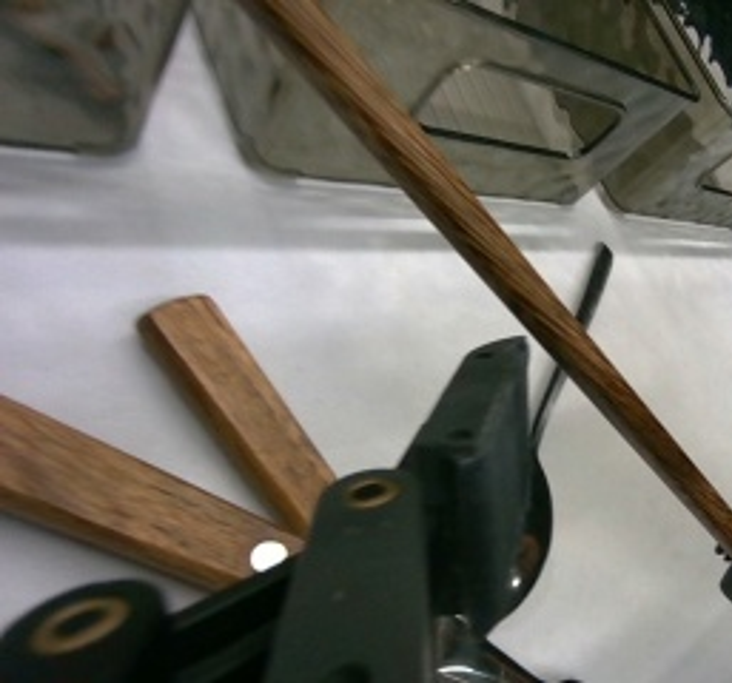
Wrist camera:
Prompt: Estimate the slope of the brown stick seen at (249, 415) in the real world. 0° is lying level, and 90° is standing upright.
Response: 0°

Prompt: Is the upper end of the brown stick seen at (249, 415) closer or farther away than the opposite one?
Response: farther away

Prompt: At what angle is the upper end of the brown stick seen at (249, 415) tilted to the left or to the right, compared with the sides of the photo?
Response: 36° to the left

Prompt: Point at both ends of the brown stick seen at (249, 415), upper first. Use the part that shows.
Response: (167, 303) and (325, 520)

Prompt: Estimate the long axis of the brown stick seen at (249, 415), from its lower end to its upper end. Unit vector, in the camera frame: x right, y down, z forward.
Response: (-0.55, -0.82, 0.18)

